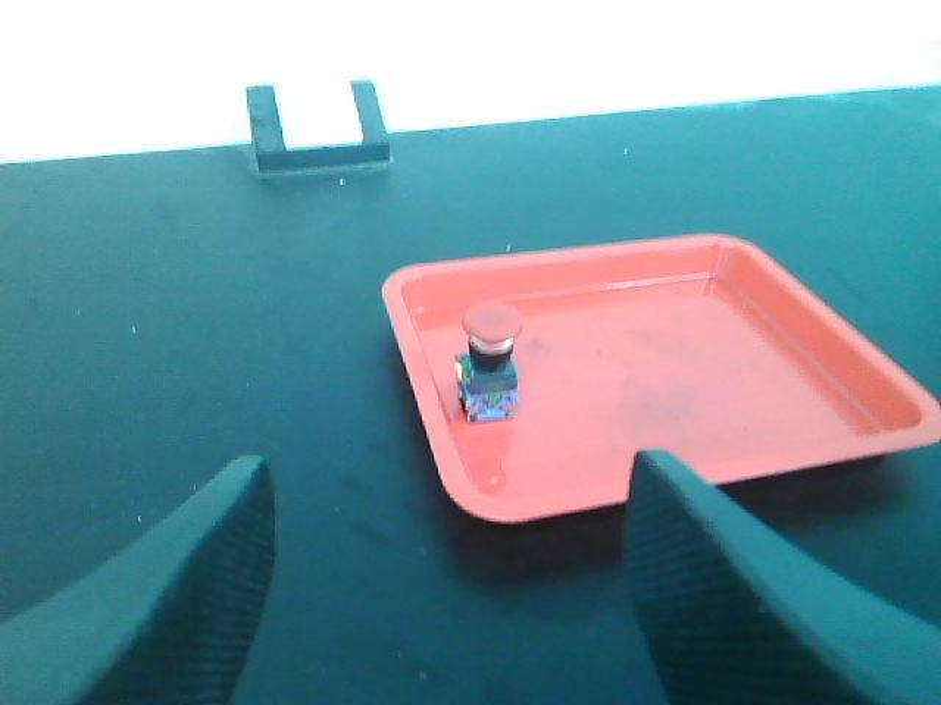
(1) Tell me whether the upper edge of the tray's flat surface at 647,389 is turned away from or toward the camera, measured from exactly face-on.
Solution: away
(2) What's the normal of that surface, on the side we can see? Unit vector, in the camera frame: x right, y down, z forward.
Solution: [0.04, -0.78, -0.62]
